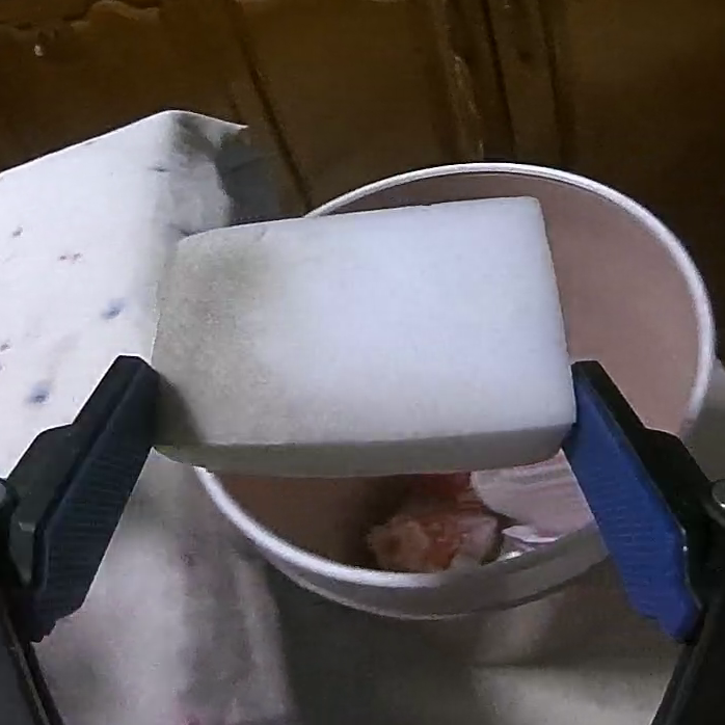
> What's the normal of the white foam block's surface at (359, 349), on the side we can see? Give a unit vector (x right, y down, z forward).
x=-0.17, y=-0.37, z=-0.91
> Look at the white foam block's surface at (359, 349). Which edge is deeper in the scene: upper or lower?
the upper edge
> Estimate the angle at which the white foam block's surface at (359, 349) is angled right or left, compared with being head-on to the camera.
left by 11 deg
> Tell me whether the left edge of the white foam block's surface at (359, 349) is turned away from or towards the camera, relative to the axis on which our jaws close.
away from the camera
